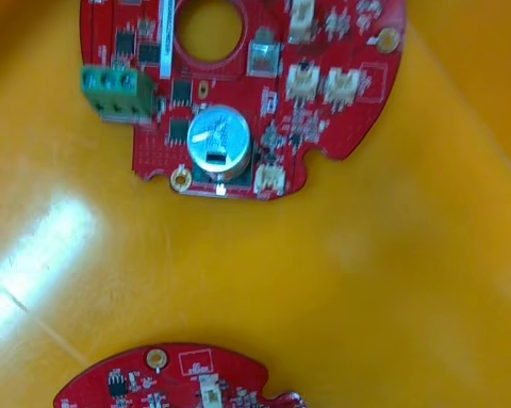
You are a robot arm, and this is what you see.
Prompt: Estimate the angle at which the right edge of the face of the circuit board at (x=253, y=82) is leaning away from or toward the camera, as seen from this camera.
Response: 2 deg toward

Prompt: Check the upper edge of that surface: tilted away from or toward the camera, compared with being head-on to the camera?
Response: away

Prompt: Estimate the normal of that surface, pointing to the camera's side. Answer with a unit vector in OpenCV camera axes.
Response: (-0.03, -0.14, -0.99)

